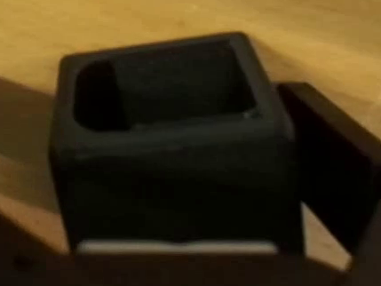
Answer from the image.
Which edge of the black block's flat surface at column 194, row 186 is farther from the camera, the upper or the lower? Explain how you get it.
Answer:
Normal (right, down, forward): x=0.12, y=0.51, z=-0.85
Result: lower
